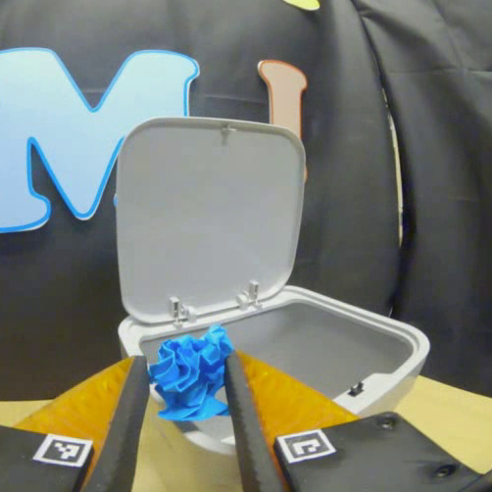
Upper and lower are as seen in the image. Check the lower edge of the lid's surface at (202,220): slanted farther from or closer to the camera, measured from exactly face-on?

Farther from the camera

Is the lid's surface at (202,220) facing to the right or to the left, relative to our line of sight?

To the right

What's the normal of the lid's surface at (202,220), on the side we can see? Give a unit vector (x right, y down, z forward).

(0.64, 0.25, -0.72)

